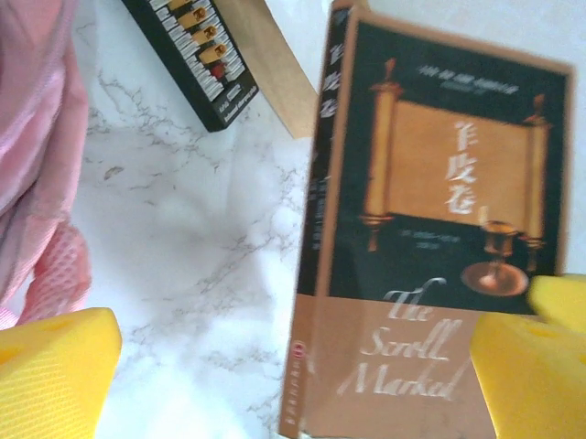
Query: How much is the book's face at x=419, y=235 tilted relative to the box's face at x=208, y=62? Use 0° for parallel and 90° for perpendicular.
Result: 40°
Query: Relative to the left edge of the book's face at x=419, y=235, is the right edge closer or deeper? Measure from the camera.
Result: deeper
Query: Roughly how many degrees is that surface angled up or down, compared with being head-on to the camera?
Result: 2° up
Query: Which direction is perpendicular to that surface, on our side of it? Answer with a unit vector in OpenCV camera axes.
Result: [0.25, -0.07, -0.97]
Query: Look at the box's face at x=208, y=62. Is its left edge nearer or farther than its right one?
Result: nearer
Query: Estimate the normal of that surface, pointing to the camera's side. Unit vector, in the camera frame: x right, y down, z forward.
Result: [0.81, 0.00, -0.58]
